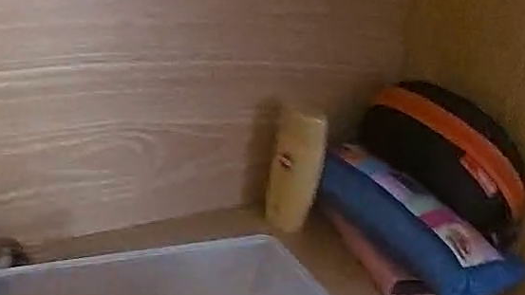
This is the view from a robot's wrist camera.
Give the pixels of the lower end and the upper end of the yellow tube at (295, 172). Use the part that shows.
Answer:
(282, 237) and (306, 108)
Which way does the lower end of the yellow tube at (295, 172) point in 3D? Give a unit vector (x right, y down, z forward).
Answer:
(-0.15, 0.92, 0.35)
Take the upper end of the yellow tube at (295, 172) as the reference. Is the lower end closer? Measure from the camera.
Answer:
nope
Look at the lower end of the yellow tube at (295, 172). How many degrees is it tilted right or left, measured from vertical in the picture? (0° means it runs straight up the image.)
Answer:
10 degrees left
